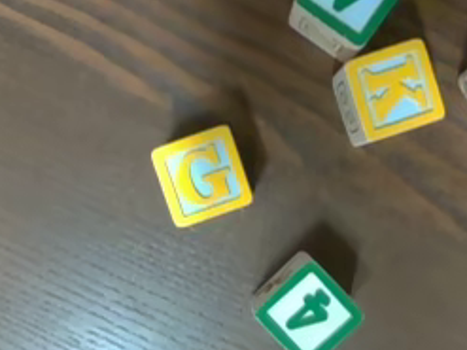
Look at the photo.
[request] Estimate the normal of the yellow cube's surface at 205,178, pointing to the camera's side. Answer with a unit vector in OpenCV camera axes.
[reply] x=0.01, y=0.00, z=-1.00
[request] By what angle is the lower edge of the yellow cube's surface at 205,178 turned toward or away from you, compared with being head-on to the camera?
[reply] 0 degrees
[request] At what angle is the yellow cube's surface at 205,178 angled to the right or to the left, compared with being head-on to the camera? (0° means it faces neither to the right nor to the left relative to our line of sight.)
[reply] 2 degrees to the left
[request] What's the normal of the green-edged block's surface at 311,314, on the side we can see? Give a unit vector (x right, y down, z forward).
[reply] x=0.00, y=-0.01, z=-1.00
